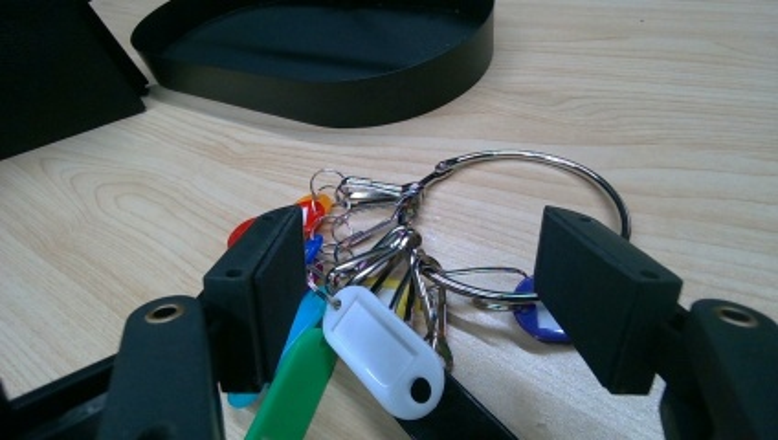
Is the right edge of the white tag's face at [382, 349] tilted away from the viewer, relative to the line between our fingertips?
No.
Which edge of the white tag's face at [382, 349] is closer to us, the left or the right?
The right edge.
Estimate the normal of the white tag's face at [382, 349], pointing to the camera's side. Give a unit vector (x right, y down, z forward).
x=-0.38, y=-0.46, z=-0.81
